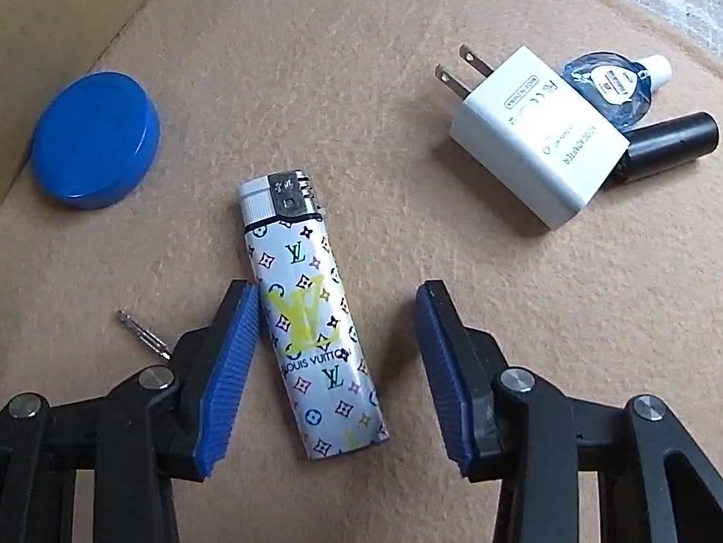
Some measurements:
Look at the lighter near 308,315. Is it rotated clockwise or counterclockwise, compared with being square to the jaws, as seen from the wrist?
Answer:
counterclockwise
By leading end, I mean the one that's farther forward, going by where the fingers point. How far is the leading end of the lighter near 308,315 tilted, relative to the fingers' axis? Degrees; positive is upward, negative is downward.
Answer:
53
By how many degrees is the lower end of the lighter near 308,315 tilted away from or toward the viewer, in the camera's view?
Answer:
6° toward the viewer
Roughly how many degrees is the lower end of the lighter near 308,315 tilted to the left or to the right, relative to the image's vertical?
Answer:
16° to the right
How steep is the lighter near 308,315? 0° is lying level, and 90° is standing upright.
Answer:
2°
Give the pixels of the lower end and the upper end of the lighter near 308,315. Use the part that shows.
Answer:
349,453 and 270,174
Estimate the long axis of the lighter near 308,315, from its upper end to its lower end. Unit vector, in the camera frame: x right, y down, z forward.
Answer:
[0.29, 0.95, -0.15]
